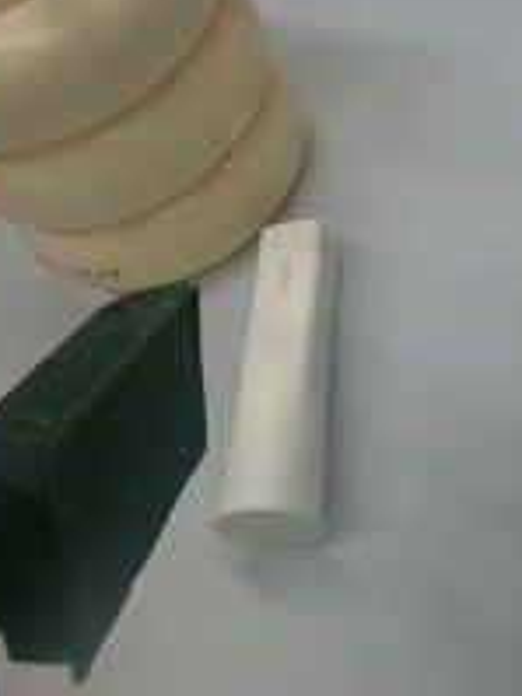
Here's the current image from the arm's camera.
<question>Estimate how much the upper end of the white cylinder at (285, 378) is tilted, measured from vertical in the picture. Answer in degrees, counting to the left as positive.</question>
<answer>-7</answer>
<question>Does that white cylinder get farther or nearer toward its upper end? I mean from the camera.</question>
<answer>farther</answer>
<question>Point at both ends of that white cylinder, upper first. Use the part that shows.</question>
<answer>(303, 220) and (265, 546)</answer>
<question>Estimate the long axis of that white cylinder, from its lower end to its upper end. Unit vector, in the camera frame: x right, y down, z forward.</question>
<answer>(0.11, -0.84, 0.53)</answer>
